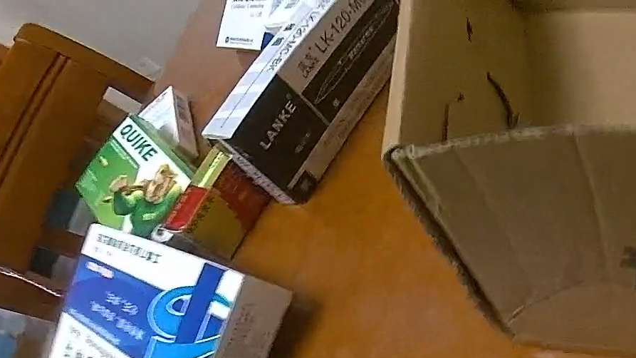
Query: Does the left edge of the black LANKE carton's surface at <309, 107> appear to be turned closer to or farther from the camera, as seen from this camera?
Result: closer
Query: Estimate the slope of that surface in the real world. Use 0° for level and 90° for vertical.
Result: 89 deg
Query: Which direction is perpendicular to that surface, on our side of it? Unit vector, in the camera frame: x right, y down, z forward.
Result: x=0.67, y=0.17, z=-0.73
